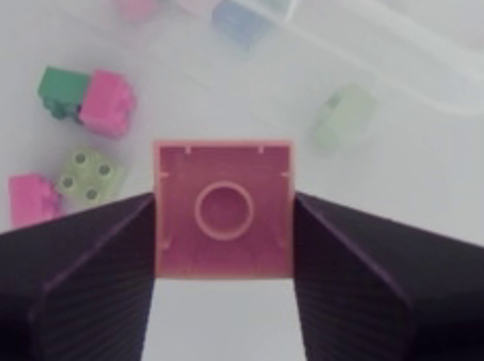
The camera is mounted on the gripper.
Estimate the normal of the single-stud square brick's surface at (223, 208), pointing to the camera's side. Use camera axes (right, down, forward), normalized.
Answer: [-0.04, 0.08, -1.00]
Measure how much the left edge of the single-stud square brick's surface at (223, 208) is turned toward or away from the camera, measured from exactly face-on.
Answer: 5° away
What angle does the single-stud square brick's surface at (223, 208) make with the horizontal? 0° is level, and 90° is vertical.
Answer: 18°
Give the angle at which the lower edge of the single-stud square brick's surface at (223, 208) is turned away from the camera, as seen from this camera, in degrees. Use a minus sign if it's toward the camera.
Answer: 8
